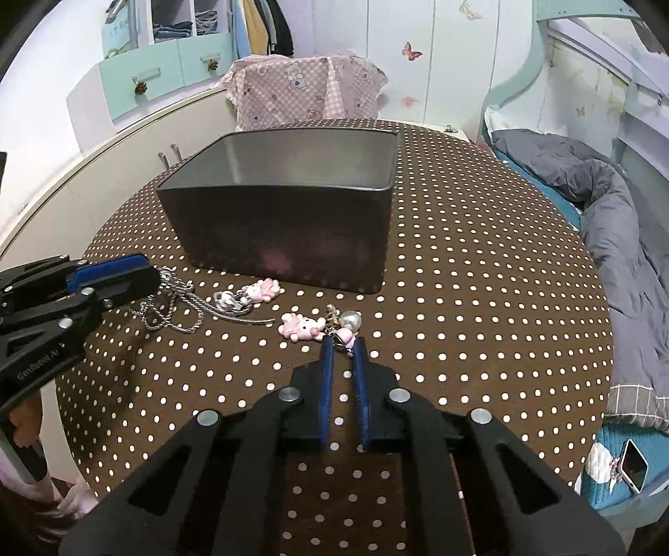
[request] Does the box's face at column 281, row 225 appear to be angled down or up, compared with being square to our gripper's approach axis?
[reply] Down
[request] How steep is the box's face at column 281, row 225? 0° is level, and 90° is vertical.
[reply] 89°
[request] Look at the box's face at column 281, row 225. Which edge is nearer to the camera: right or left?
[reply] The right edge
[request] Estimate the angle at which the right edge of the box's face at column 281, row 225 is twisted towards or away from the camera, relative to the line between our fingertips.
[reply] Towards the camera by 12°
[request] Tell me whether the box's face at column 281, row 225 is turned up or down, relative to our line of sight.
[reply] Down
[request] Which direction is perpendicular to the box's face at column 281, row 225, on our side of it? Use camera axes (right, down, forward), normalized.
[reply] [-0.23, 0.73, -0.65]
